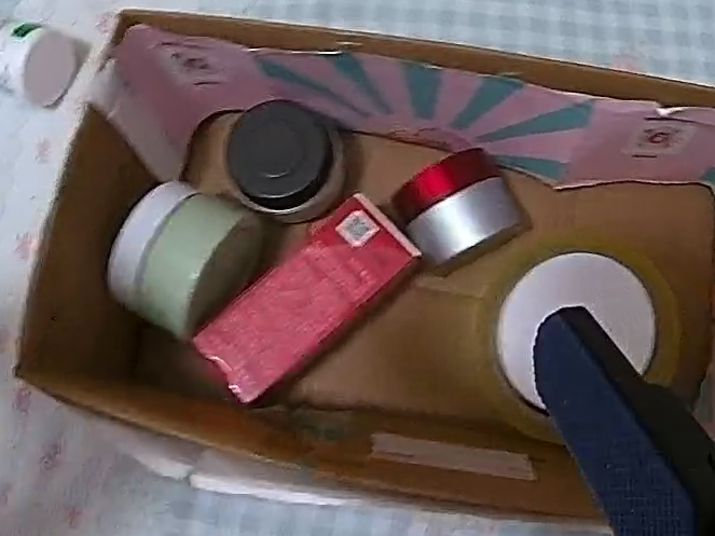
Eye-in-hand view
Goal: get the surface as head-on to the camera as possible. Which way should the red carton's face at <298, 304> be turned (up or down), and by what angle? Turn it 7 degrees down.
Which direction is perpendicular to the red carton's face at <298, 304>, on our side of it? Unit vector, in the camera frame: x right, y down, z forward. [-0.03, -0.18, -0.98]
